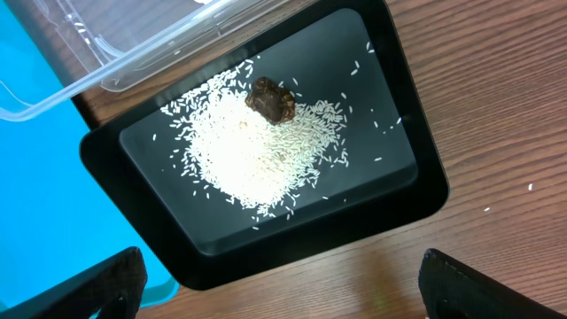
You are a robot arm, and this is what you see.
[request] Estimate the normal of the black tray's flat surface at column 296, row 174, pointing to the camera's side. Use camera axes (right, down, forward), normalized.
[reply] [-0.09, 0.39, -0.91]
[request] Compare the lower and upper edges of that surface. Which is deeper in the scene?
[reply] Lower
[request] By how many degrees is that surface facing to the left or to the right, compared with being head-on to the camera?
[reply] Left by 3°
